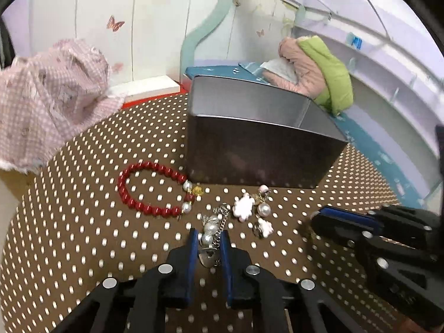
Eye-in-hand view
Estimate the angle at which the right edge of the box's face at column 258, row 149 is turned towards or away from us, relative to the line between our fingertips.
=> Away by 2 degrees
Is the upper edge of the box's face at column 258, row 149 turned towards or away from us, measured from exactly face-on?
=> Towards
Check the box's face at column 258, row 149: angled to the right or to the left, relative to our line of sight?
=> Right
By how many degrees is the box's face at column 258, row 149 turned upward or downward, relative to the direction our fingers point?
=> Down by 37 degrees
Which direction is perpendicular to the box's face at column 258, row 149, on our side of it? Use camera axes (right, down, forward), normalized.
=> x=0.08, y=0.71, z=-0.70
